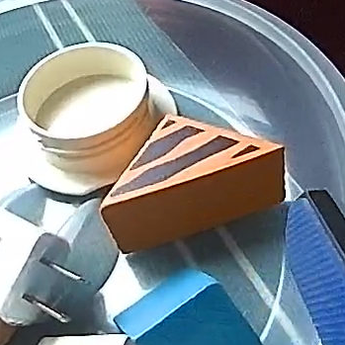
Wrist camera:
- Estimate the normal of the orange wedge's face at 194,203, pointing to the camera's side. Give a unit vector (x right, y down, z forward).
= x=0.24, y=0.70, z=-0.67
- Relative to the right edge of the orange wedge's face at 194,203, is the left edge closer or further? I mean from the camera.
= Closer
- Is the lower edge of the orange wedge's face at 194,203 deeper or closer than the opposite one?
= Deeper
